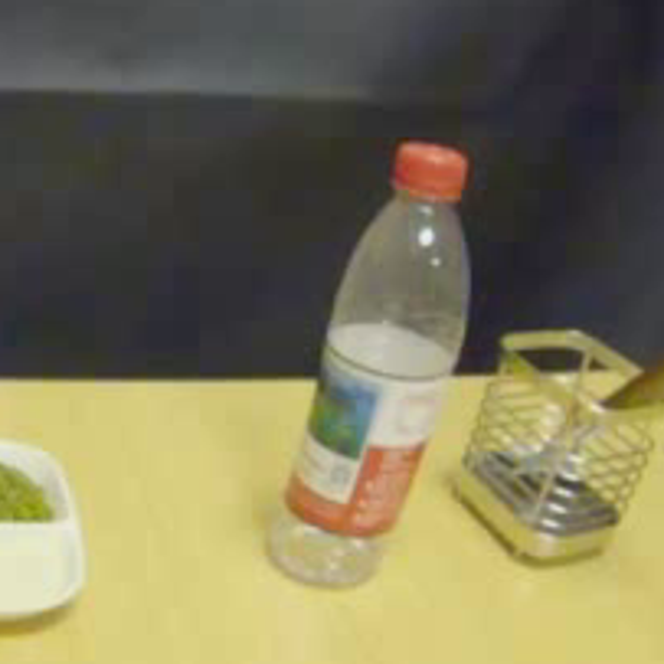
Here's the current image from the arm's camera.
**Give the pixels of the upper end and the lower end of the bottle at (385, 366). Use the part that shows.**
(430, 143) and (312, 583)

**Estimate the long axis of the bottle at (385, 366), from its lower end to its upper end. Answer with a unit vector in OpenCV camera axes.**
[0.21, -0.95, -0.23]

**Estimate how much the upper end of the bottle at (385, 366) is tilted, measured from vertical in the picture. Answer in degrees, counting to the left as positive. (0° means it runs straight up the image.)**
-15

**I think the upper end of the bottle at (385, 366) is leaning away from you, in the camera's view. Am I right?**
no

